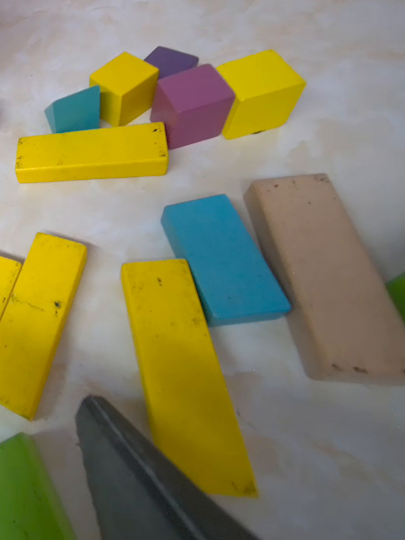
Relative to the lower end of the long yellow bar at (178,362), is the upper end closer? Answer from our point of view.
Nope
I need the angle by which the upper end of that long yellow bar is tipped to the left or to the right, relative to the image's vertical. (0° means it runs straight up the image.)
To the left by 16 degrees
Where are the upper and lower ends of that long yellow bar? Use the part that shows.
(148,258) and (217,494)
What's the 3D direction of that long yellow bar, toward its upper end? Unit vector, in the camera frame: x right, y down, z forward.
(-0.26, -0.89, 0.38)
